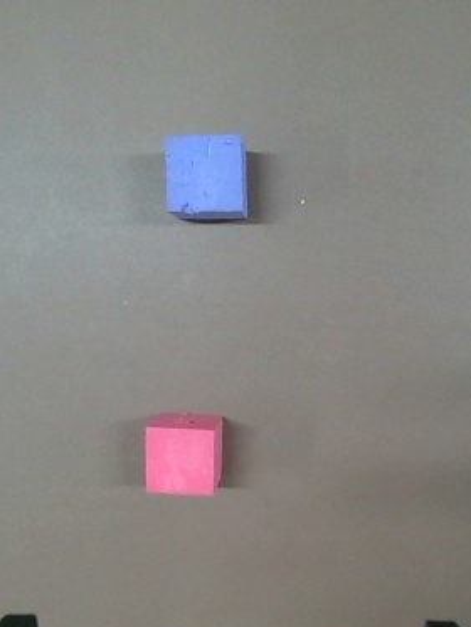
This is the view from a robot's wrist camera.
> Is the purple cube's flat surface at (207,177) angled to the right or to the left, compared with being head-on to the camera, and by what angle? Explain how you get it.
Normal (right, down, forward): [-0.07, 0.10, -0.99]
Result: 6 deg left
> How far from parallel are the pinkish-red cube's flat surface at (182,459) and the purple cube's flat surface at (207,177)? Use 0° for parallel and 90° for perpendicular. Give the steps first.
Normal (right, down, forward): [-0.12, 0.06, -0.99]
Other normal: [-0.07, 0.10, -0.99]
Result: 4 deg
